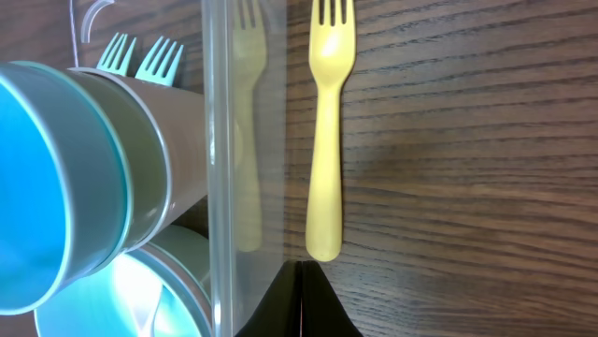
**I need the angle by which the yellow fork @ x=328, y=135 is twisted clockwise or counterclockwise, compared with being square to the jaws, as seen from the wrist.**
1° clockwise

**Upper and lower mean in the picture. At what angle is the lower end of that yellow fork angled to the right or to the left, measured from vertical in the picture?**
2° to the left

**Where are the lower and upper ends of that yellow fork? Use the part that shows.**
x=322, y=260 and x=333, y=0

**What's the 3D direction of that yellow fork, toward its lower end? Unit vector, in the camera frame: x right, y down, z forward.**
[-0.02, 0.98, 0.20]

